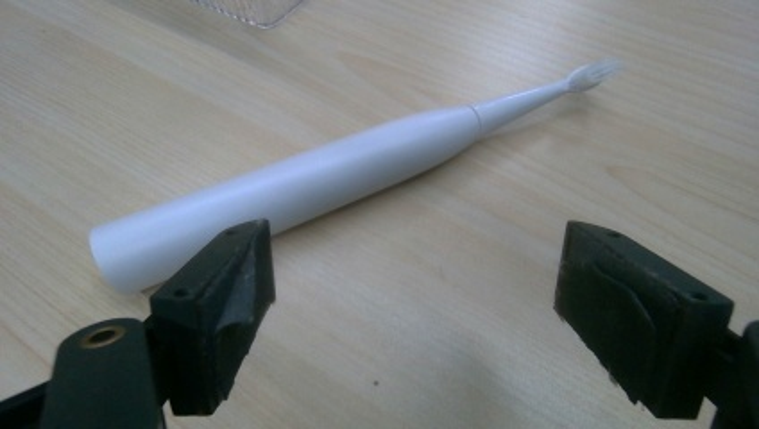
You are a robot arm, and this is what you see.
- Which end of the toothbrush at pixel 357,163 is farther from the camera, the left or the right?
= the right end
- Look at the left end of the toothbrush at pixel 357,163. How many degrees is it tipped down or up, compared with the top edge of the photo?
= down by 20 degrees
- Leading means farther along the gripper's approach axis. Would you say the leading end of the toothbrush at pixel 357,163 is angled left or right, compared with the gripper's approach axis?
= right
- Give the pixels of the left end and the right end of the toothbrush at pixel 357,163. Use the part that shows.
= 94,260 and 618,68
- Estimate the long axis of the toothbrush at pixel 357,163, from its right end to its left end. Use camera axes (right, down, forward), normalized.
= x=-0.88, y=0.37, z=-0.30
